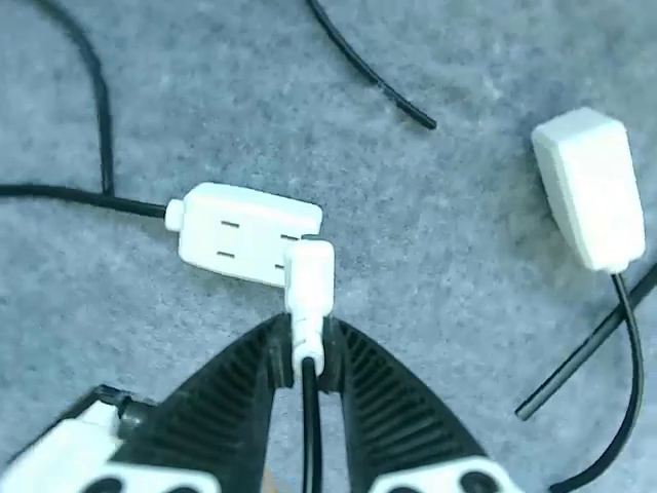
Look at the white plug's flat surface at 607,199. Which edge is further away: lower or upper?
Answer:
the lower edge
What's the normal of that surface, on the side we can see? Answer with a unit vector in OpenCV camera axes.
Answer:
(-0.07, 0.41, -0.91)
